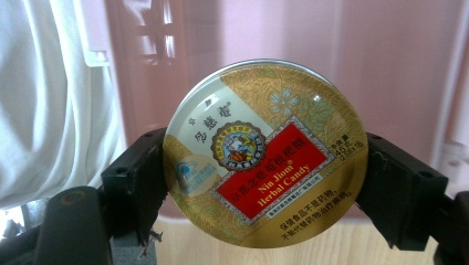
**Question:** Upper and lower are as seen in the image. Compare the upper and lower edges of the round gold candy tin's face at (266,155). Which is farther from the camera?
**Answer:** The lower edge.

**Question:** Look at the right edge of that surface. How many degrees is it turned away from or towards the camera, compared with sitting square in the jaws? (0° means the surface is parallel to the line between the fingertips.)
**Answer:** 3 degrees towards the camera.

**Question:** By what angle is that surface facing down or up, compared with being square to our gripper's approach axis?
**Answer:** 0 degrees.

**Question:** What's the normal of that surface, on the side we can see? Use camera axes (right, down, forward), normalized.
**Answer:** x=-0.05, y=0.30, z=-0.95

